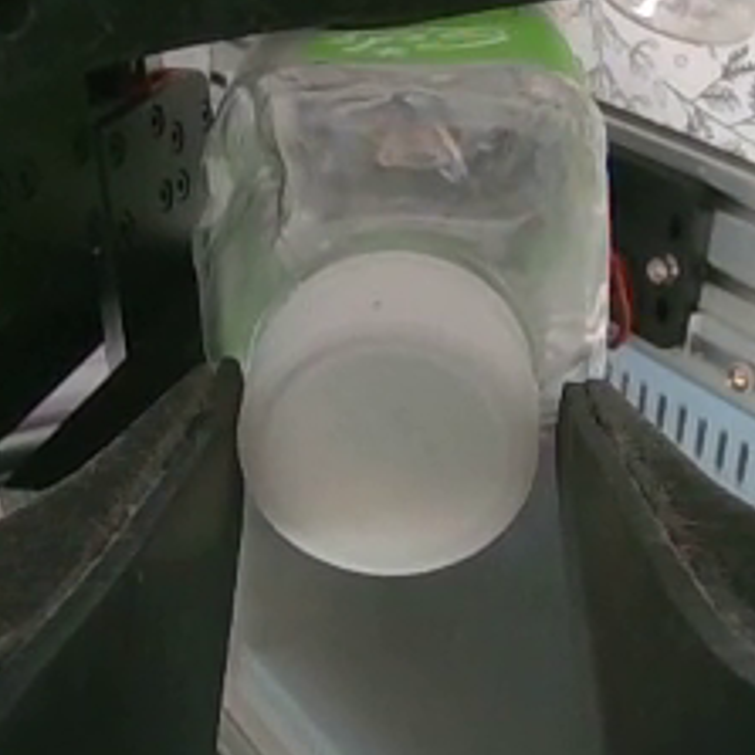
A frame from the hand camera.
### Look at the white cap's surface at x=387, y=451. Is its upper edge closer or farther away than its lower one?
closer

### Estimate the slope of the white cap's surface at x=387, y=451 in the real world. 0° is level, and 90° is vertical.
56 deg

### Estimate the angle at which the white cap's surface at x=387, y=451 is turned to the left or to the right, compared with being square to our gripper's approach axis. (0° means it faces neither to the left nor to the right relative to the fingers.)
right by 2 deg

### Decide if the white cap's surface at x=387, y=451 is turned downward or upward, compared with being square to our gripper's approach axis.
up

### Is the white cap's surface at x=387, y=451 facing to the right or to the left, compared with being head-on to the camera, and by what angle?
0 deg

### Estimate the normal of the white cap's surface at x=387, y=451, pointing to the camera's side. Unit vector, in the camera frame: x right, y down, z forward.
(0.00, 0.34, -0.94)

